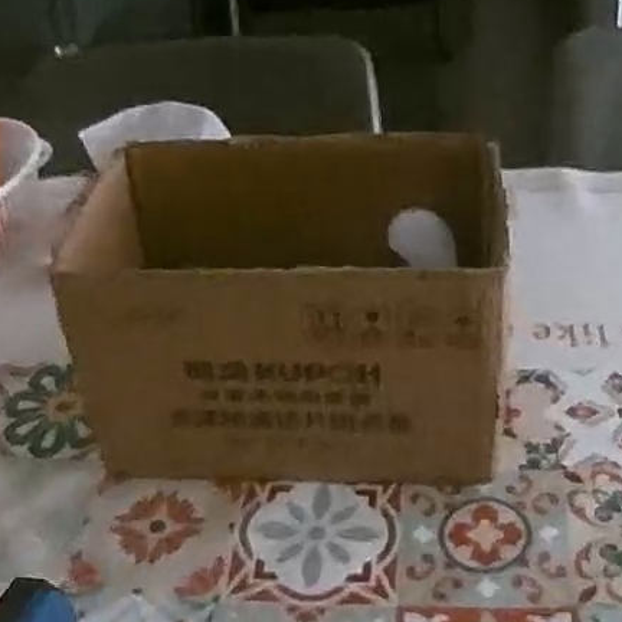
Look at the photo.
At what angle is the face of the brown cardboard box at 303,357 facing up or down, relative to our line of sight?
Down by 40 degrees
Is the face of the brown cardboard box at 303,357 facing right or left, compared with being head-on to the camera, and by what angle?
Left by 10 degrees
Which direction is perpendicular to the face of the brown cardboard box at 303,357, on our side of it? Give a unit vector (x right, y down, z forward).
(-0.13, 0.59, -0.79)
